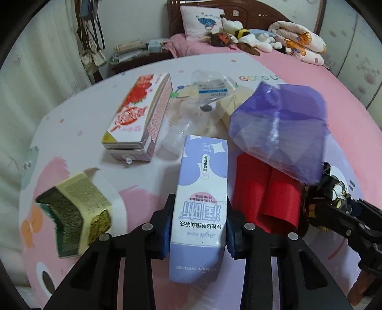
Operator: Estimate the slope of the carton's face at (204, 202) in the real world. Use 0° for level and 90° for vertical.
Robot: 2°
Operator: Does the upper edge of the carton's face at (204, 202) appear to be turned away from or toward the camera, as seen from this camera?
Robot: Away
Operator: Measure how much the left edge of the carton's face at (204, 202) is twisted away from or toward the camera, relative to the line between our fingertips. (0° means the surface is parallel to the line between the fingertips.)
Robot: Toward by 1°
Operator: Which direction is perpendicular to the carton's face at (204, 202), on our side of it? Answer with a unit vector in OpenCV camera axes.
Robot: x=-0.01, y=-0.56, z=-0.83
